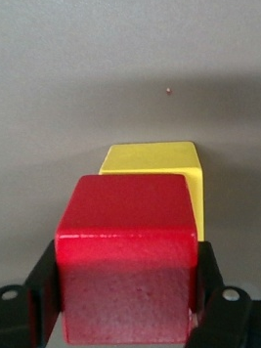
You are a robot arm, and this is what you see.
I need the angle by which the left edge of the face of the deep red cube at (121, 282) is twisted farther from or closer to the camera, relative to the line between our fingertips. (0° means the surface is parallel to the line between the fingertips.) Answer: 2 degrees farther
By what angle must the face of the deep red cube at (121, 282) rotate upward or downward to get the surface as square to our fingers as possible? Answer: turn it 7 degrees up
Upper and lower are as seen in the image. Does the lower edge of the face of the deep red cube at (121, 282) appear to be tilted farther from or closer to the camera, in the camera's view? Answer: farther
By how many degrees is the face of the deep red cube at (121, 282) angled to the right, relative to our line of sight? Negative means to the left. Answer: -7
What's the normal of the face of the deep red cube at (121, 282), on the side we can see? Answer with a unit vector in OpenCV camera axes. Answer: x=-0.09, y=0.35, z=-0.93
